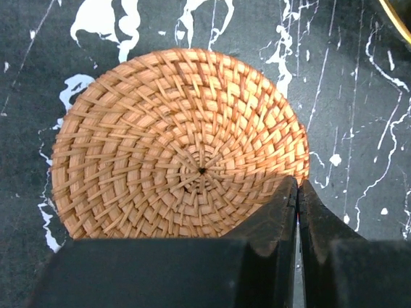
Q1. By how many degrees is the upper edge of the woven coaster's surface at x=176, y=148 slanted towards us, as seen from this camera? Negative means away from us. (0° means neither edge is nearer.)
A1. 9

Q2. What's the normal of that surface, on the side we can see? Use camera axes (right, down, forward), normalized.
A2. x=0.10, y=0.18, z=-0.98

